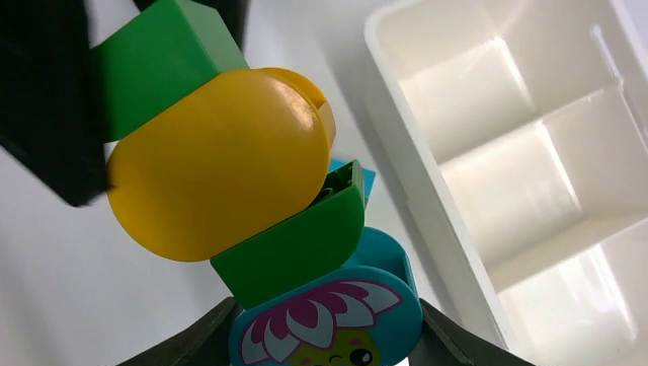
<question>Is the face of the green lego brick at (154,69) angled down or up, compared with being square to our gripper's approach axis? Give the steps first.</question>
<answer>Normal (right, down, forward): [-0.05, 0.25, -0.97]
Fingers: [0.00, -0.64, 0.77]
Result: Up</answer>
